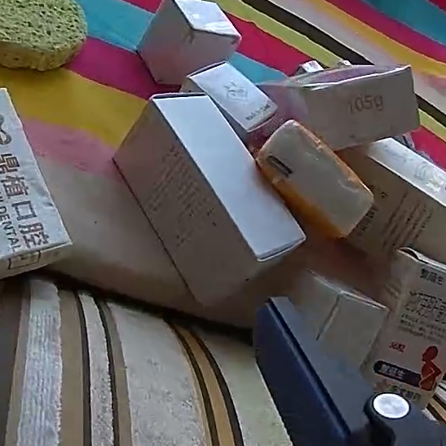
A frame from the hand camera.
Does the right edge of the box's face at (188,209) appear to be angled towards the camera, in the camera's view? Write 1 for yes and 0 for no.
1
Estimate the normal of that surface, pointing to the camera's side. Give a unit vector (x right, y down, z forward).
x=-0.64, y=0.19, z=-0.74
